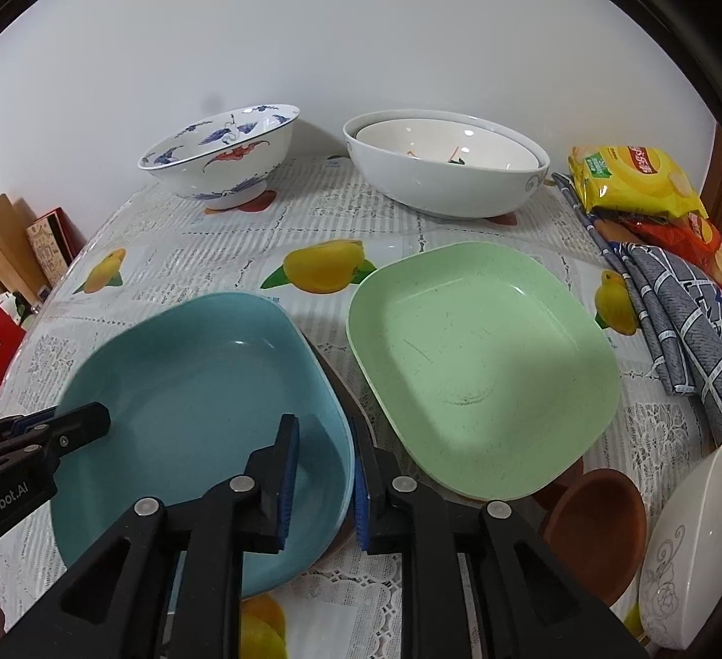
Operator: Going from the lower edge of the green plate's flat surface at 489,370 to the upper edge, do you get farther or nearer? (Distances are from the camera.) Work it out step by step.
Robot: Normal (right, down, forward): (-0.03, -0.60, -0.80)
Result: Farther
